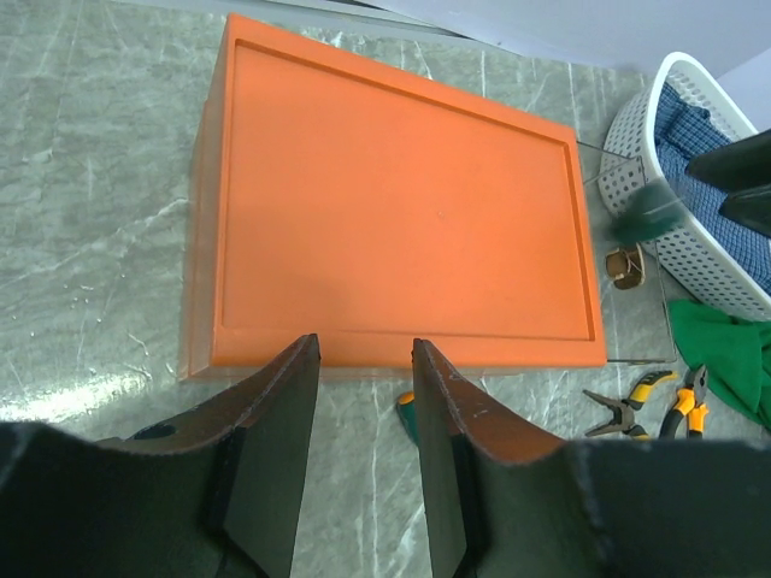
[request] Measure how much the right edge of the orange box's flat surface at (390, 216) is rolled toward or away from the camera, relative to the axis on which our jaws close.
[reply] away from the camera by 28 degrees
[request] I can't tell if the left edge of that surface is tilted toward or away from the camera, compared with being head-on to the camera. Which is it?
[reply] toward the camera
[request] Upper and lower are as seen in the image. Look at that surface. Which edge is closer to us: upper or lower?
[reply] the lower edge
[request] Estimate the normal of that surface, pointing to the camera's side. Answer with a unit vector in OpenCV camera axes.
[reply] x=0.47, y=-0.22, z=-0.85
